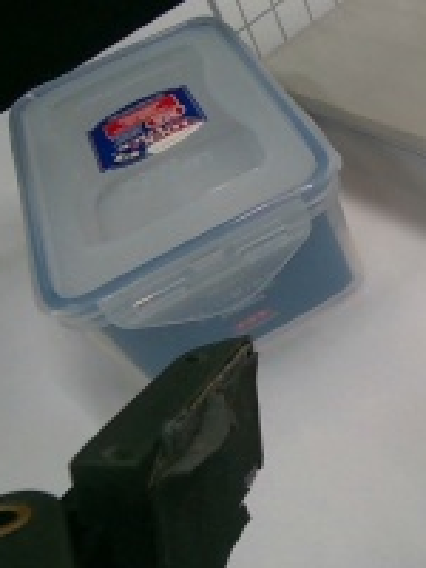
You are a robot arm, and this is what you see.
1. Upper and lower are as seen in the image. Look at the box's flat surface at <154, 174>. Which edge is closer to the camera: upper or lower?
The lower edge
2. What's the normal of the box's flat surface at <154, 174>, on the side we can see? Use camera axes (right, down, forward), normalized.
(-0.44, -0.63, -0.64)
